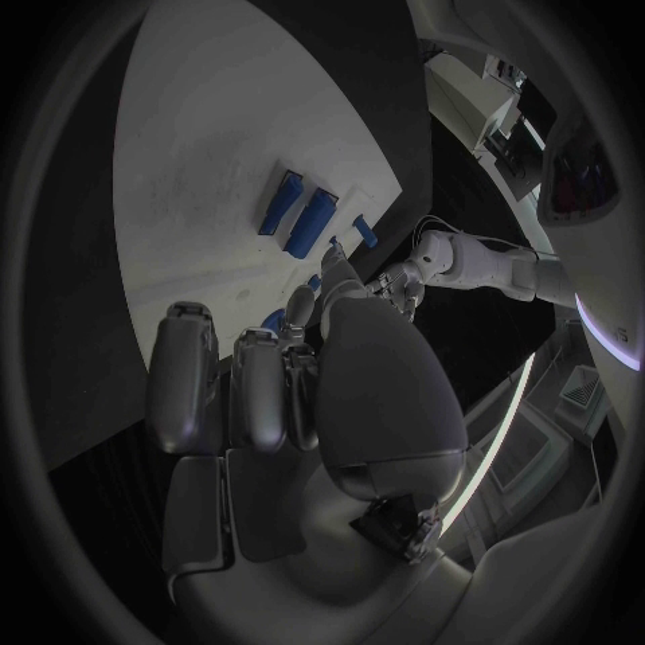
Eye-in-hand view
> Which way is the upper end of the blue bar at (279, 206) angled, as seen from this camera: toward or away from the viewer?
toward
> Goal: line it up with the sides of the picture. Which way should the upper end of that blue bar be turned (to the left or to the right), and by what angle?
turn it left by 31 degrees
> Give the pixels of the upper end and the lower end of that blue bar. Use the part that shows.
(298, 176) and (262, 236)
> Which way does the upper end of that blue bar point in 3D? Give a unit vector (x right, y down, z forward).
[0.65, -0.36, -0.67]
